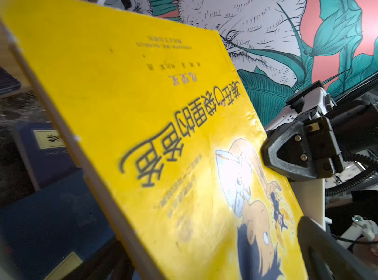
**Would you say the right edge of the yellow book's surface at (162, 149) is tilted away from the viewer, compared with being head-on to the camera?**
Yes

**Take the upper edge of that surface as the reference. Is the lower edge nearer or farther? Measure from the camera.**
Nearer

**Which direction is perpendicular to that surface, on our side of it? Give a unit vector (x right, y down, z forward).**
[0.60, -0.33, -0.73]

